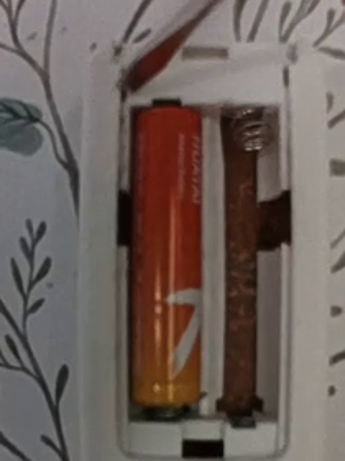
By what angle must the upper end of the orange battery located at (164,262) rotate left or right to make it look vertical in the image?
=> 0°
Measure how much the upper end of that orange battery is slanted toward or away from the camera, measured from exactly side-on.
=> 5° away
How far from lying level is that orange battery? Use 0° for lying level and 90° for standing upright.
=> 1°
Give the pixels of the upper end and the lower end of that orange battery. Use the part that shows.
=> (166,107) and (165,417)
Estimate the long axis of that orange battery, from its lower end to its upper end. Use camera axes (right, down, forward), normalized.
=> (0.00, -0.99, 0.14)
